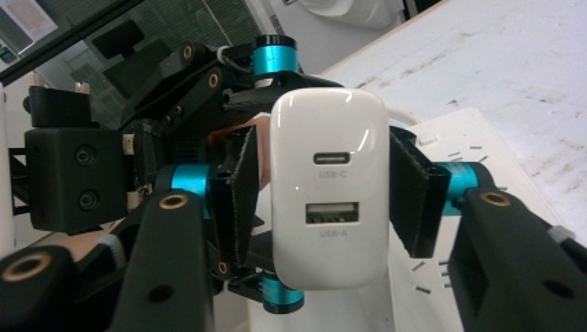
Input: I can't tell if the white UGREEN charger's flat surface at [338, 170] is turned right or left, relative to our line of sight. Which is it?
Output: Right.
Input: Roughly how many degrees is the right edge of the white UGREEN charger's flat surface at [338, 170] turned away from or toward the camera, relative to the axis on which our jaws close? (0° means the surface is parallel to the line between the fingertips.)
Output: 9 deg away from the camera.
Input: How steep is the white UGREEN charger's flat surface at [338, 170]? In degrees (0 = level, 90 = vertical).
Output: 68 deg.
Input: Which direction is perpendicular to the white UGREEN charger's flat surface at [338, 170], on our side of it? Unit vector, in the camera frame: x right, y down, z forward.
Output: (0.16, 0.04, -0.99)
